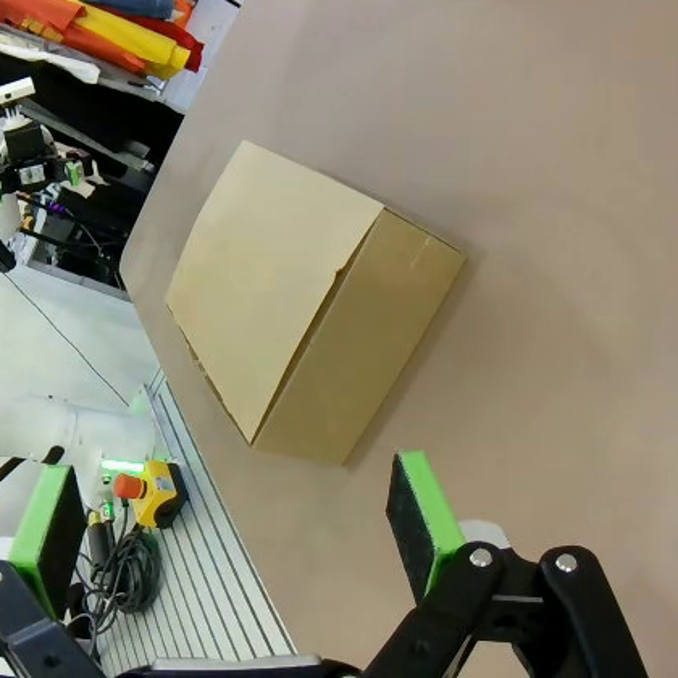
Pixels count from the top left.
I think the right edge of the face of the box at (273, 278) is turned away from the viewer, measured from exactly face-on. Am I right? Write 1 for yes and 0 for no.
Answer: 0
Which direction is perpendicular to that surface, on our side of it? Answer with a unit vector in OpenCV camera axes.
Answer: [-0.73, -0.27, -0.63]
